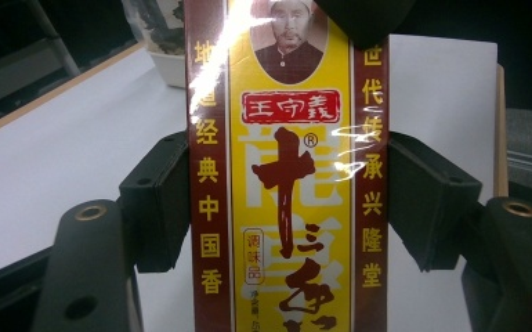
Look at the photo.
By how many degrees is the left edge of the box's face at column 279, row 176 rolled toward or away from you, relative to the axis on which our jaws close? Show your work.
Normal (right, down, forward): x=0.00, y=-0.02, z=-1.00
Line between the fingertips: x=1.00, y=0.00, z=-0.01
Result: 0 deg.
